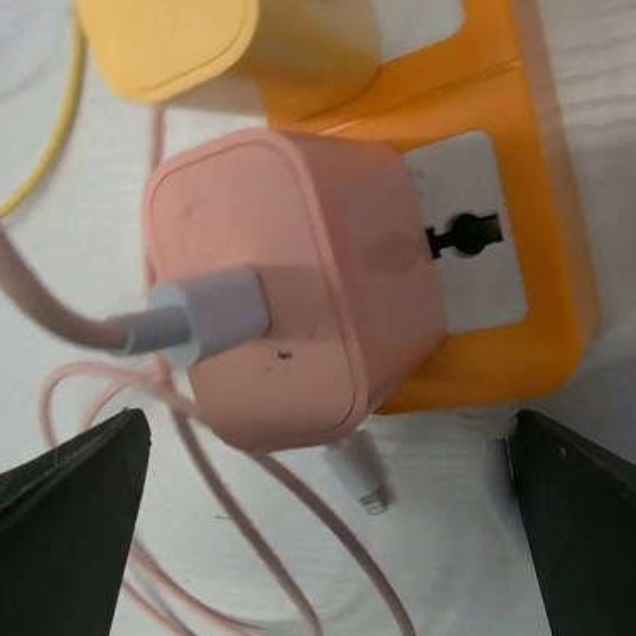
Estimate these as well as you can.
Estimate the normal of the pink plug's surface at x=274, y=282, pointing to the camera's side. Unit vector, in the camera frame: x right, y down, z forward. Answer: [-0.44, 0.21, -0.87]
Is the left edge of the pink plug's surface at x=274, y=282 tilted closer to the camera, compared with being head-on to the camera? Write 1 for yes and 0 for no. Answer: 0
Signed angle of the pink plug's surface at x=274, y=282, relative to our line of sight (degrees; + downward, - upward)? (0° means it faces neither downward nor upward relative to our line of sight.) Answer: 11
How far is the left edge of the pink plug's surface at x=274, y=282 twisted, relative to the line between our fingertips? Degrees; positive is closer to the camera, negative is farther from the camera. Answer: -25
